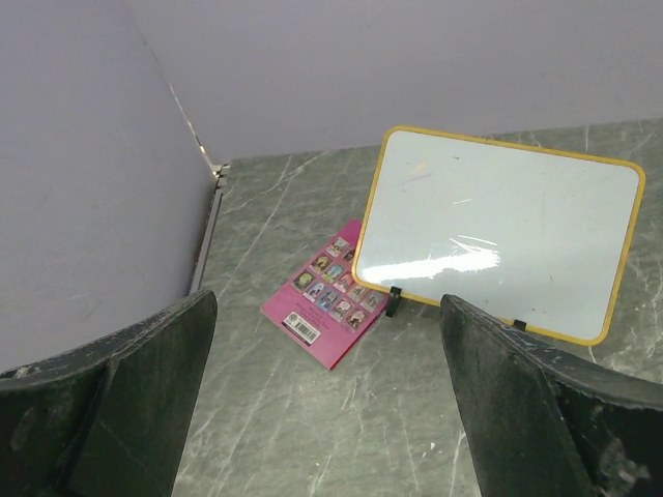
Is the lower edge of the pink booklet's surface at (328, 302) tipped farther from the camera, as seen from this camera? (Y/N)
N

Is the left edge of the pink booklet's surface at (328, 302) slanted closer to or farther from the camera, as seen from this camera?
Farther.

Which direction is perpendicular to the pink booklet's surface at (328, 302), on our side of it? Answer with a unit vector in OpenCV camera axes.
[-0.14, -0.57, -0.81]

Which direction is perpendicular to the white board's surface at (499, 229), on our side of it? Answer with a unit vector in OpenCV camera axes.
[-0.26, -0.07, -0.96]

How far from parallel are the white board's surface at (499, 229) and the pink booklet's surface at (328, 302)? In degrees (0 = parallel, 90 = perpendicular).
31°.

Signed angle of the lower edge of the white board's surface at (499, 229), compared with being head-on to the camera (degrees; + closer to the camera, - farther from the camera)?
6

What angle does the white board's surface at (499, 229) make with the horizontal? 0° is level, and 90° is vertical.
32°.

